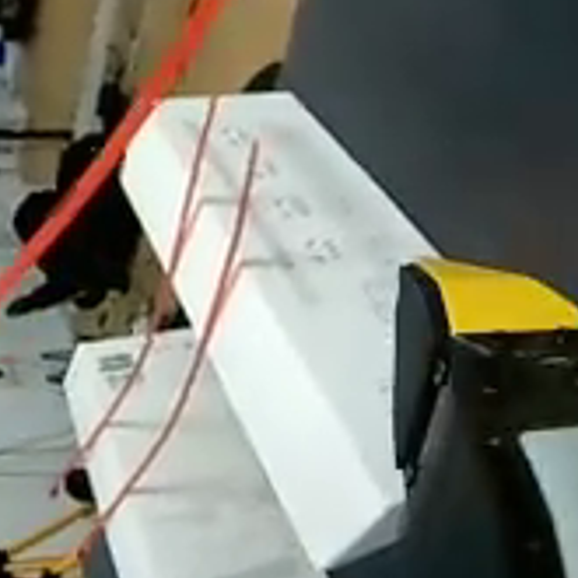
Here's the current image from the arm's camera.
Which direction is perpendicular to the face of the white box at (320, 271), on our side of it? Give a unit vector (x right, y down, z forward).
[0.31, -0.70, -0.64]
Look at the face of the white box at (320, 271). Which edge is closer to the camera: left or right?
the left edge
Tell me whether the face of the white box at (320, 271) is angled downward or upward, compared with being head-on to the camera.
upward
